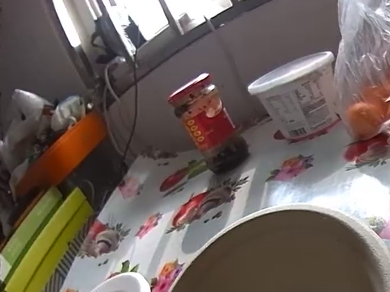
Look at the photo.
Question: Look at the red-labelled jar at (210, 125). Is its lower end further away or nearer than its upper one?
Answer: further away

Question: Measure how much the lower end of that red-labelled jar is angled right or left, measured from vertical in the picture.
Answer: right by 29 degrees

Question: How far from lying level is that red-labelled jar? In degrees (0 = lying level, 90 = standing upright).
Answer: 88 degrees

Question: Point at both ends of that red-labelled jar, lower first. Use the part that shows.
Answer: (234, 167) and (188, 83)

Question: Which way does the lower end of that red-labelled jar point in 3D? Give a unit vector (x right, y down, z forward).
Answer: x=0.53, y=0.82, z=0.22

